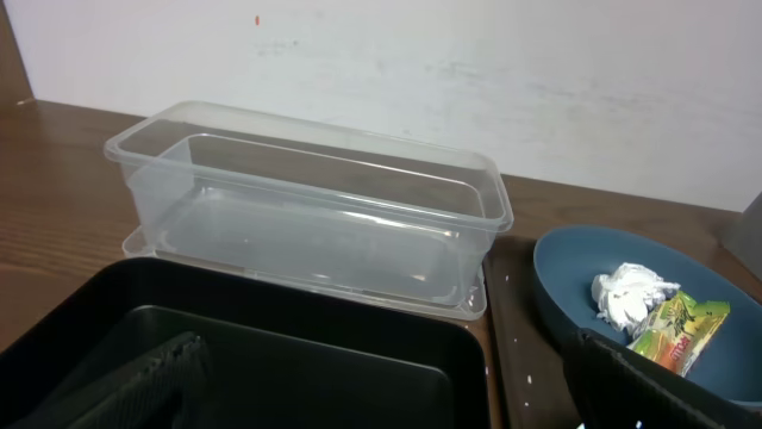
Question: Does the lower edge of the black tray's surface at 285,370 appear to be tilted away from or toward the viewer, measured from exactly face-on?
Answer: toward

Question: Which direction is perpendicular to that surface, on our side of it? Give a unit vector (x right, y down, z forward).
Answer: (0.14, -0.84, -0.53)

